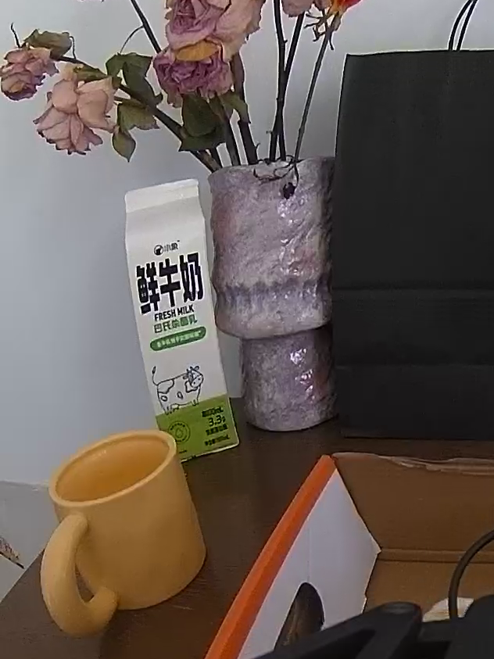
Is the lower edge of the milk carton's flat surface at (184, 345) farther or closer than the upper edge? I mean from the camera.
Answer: farther
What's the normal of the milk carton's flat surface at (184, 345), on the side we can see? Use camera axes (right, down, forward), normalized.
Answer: [0.17, 0.18, -0.97]
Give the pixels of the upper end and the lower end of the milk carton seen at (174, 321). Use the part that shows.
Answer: (160, 184) and (204, 456)
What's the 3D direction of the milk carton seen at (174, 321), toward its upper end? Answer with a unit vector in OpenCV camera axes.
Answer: [-0.18, -0.97, -0.19]
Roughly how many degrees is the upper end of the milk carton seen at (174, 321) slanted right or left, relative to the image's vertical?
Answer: left by 9°
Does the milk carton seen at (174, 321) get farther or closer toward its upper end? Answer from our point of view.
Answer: closer
